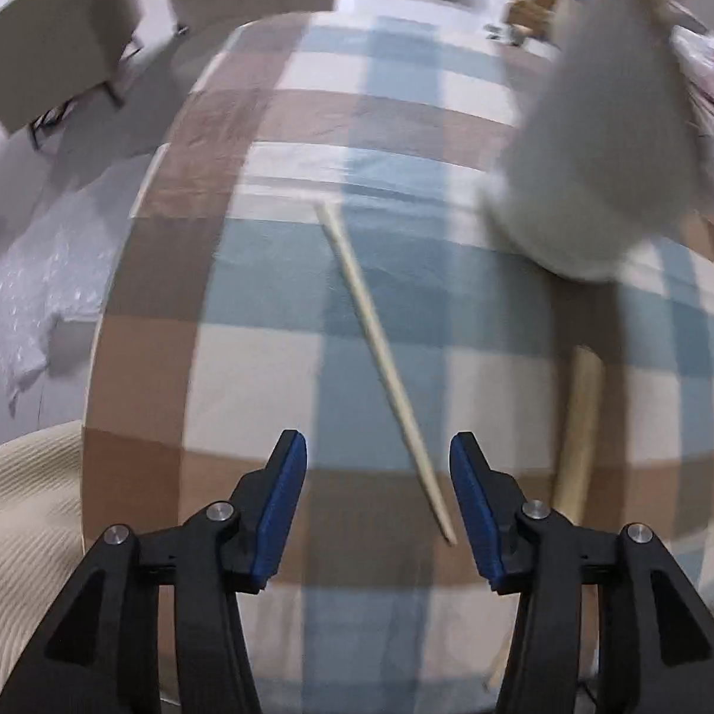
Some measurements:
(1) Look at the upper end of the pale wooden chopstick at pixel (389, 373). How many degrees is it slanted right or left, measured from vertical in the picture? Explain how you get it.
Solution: Ends: upper (324, 200); lower (452, 546)
Result: 20 deg left.
